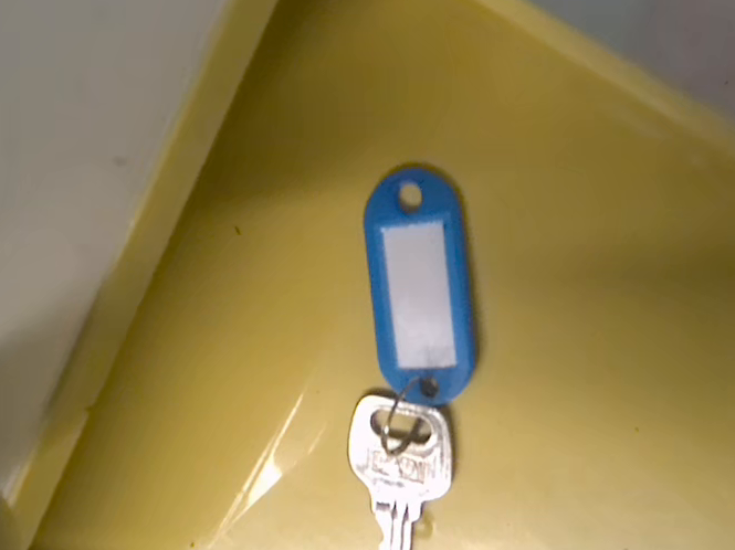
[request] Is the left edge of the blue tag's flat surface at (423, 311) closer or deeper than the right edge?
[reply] Deeper
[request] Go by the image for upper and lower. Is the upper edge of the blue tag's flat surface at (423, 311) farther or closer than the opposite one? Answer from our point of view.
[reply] Closer
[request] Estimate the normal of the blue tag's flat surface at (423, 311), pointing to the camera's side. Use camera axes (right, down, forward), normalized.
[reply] [-0.31, 0.14, -0.94]
